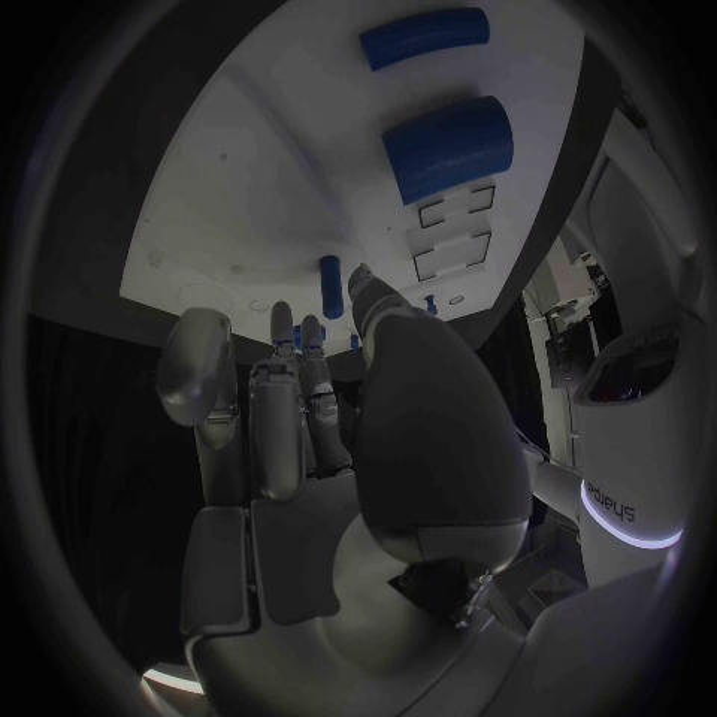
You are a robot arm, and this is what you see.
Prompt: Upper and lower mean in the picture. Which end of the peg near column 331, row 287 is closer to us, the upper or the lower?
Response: The lower end

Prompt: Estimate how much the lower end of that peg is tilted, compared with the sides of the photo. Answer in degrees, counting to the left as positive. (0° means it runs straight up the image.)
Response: -4

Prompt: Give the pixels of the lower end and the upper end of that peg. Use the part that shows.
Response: column 333, row 319 and column 329, row 255

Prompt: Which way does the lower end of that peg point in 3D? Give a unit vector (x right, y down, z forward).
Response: [0.11, 0.98, -0.14]

